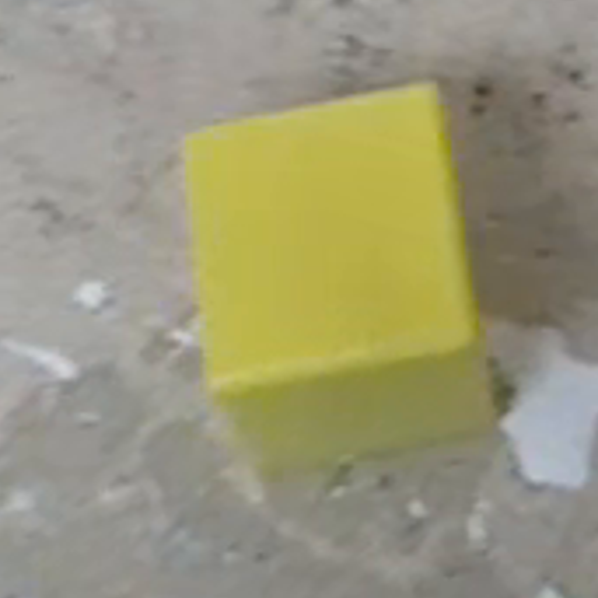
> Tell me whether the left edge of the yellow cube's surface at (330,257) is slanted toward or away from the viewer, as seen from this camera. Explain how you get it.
Normal (right, down, forward): [-0.17, -0.33, -0.93]
Result: Away from the viewer
